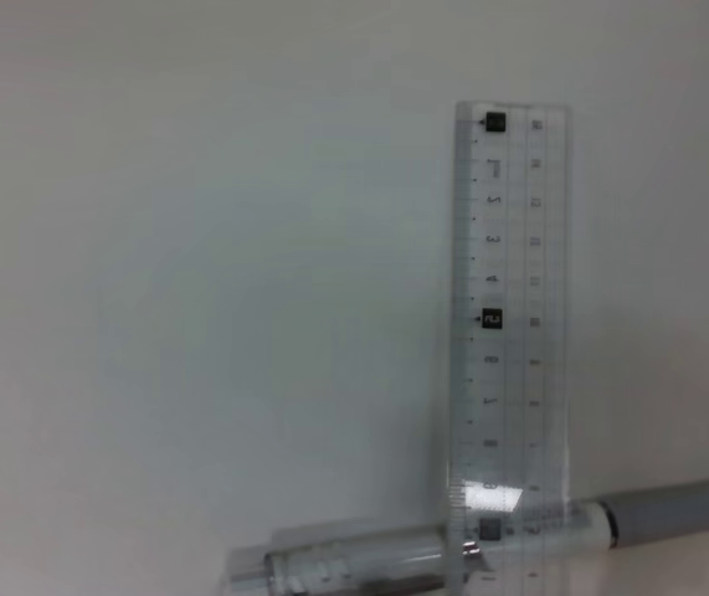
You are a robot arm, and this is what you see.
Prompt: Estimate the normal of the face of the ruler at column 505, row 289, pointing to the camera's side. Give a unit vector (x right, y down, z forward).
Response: (0.14, -0.04, -0.99)

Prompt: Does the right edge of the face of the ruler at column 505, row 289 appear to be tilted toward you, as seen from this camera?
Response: No.

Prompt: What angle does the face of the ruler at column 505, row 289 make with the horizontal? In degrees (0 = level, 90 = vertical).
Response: 1°.

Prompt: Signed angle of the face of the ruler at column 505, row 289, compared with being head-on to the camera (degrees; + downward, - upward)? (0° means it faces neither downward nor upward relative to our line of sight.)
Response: -3

